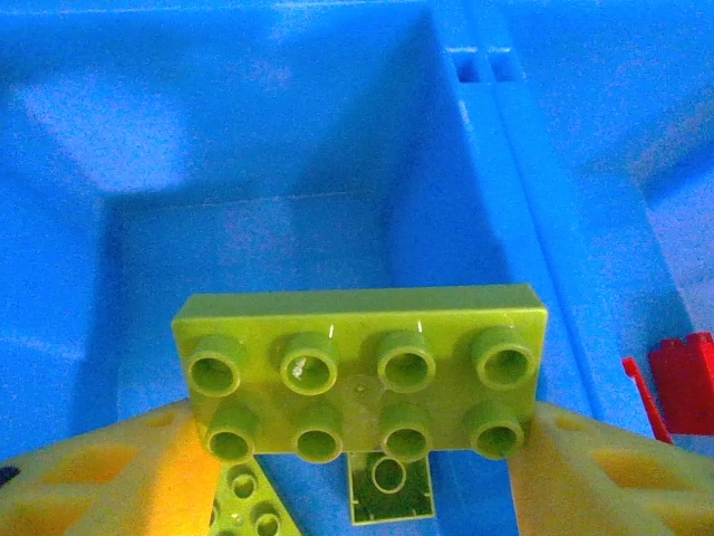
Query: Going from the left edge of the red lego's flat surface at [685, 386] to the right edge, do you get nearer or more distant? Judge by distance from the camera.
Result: Nearer.
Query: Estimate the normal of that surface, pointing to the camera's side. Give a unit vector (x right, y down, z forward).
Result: [-0.86, -0.04, -0.50]
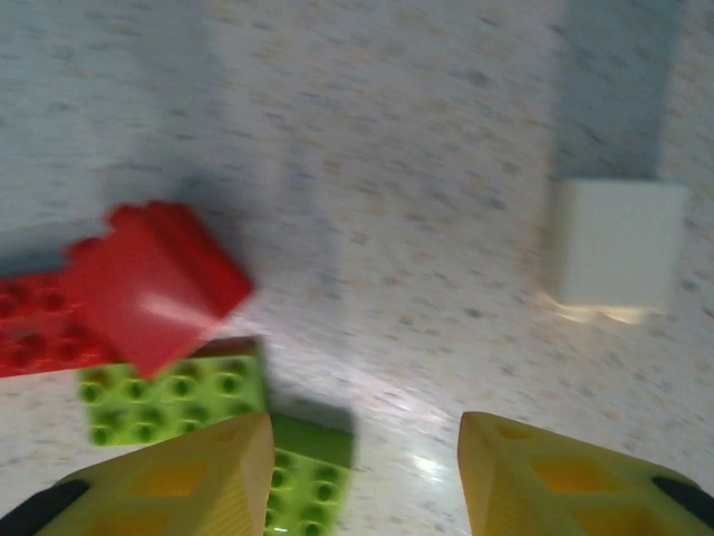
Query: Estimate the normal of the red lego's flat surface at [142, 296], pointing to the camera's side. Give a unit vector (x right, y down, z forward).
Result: [-0.04, 0.21, -0.98]
